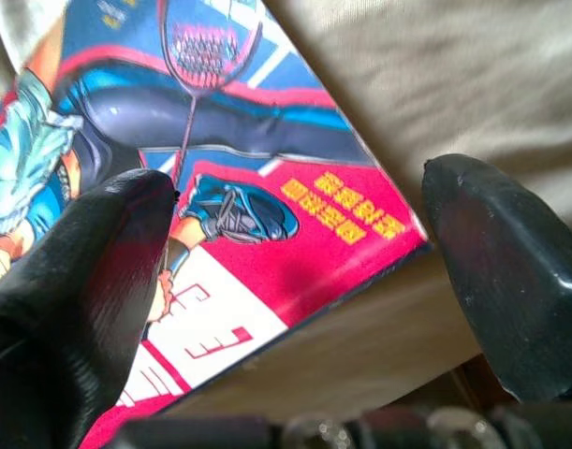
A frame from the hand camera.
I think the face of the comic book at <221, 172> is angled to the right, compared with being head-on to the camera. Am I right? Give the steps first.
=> Normal (right, down, forward): x=-0.38, y=0.00, z=-0.92
Result: No
